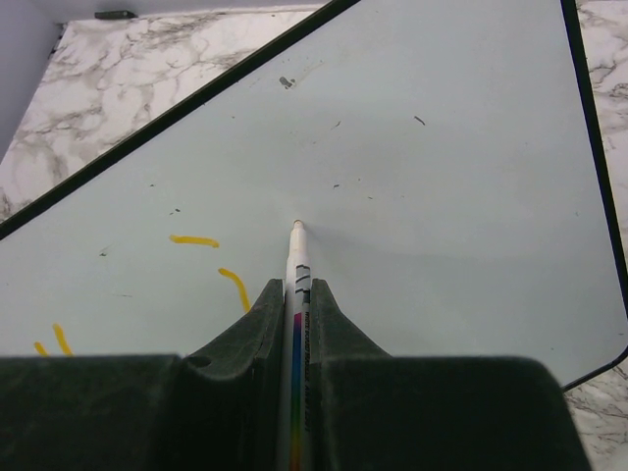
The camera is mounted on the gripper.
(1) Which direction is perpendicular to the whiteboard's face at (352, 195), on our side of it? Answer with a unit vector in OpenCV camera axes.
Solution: (0.12, 0.44, -0.89)
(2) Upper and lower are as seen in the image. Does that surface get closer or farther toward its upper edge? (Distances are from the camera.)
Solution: Closer.
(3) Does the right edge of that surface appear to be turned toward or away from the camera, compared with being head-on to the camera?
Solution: Away.
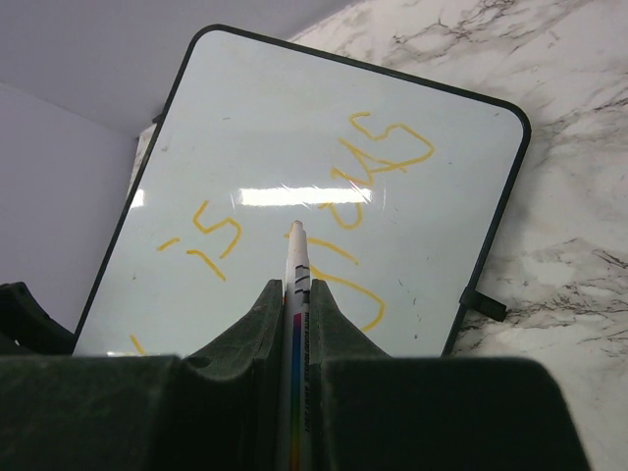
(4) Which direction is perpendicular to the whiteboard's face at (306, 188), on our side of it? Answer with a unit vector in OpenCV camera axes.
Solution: (-0.22, -0.13, -0.97)
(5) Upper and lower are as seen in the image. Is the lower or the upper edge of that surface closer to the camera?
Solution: Lower.
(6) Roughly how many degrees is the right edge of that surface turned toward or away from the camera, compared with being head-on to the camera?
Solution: 14° toward.
